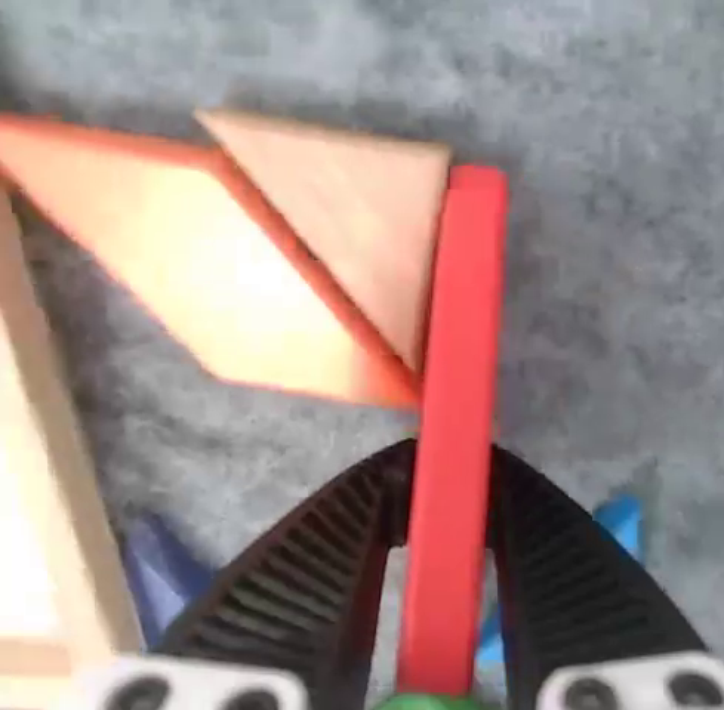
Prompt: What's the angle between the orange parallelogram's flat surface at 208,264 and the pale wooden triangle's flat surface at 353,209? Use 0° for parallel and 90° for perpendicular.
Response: 3°.

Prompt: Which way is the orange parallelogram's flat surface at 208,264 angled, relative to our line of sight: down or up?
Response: Down.

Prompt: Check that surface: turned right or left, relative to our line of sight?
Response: Left.

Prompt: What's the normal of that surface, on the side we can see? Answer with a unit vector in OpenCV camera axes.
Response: x=-0.21, y=0.48, z=-0.85

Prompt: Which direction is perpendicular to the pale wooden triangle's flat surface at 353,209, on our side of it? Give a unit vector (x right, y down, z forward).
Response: x=-0.20, y=0.43, z=-0.88

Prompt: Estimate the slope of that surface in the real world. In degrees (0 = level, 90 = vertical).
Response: 1°.

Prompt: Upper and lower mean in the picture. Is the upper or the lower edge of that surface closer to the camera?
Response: Upper.

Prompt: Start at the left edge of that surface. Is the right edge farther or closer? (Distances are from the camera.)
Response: Closer.

